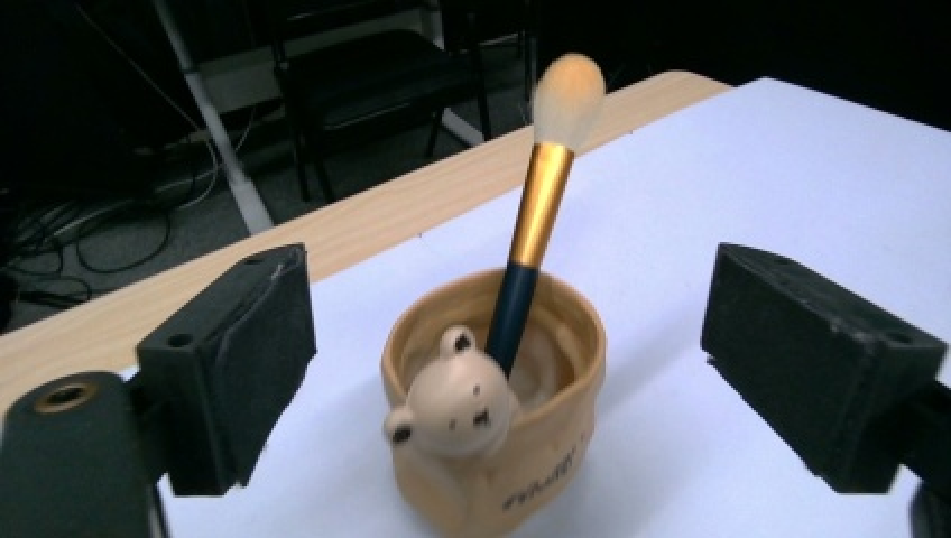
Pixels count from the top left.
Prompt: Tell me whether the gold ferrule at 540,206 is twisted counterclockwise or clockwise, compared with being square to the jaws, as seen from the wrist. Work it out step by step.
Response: Ends: upper 555,144; lower 524,265
Axis, lower to upper (right, down, forward): [0.25, -0.97, 0.00]
Fingers: [0.00, -0.30, 0.95]
Result: clockwise

